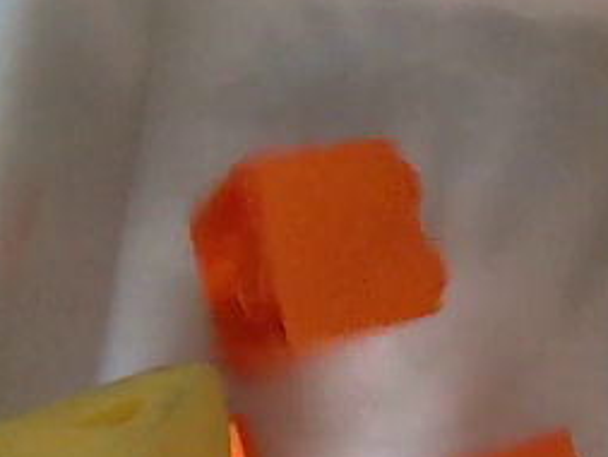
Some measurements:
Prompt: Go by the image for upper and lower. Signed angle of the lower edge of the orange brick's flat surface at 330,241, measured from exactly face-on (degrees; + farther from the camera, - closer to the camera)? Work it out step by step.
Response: Normal (right, down, forward): x=0.08, y=-0.06, z=-1.00
Result: -2

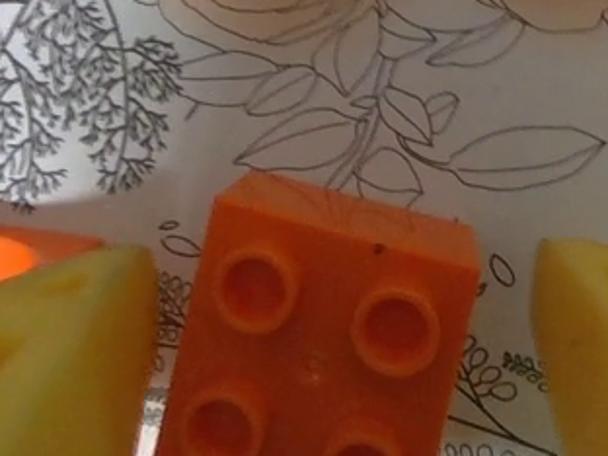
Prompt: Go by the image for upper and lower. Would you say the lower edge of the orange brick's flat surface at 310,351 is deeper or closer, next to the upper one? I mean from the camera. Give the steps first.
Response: Normal (right, down, forward): x=-0.17, y=0.23, z=-0.96
Result: deeper

